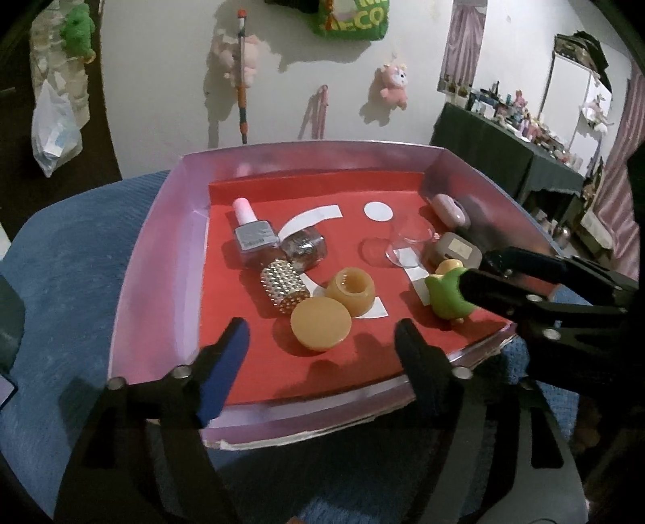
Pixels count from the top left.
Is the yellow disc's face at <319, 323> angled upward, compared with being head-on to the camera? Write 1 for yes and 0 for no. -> 1
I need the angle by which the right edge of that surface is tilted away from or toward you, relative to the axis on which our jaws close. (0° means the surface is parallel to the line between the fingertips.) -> Away by 5 degrees
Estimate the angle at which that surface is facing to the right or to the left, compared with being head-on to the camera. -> Right by 7 degrees
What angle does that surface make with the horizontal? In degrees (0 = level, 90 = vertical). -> 3 degrees
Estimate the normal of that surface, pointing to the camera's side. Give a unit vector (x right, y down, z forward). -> [0.11, -0.64, -0.76]
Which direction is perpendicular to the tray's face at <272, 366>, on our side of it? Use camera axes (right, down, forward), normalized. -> [0.10, -0.68, -0.73]
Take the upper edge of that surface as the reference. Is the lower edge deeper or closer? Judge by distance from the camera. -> Closer
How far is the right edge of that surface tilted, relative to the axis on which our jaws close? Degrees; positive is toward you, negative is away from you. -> -5
